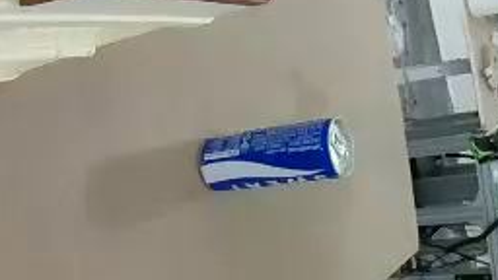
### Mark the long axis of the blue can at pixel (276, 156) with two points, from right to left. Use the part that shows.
(351, 145) and (200, 169)

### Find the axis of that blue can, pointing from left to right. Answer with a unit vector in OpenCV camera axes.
x=0.88, y=-0.16, z=-0.45

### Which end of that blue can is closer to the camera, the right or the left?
Right

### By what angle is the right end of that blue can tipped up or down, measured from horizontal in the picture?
Up by 9°

